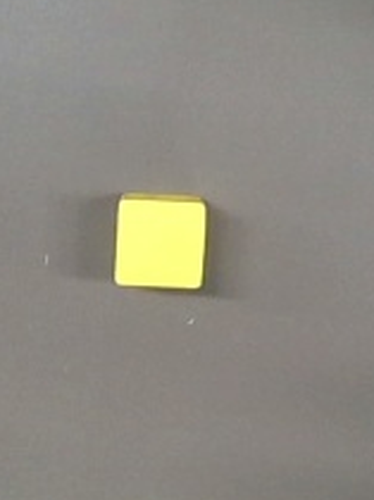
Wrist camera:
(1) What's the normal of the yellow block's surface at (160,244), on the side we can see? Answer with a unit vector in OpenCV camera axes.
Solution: [0.01, 0.00, -1.00]
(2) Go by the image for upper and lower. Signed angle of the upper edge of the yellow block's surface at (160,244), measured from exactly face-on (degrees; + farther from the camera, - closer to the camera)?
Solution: 1
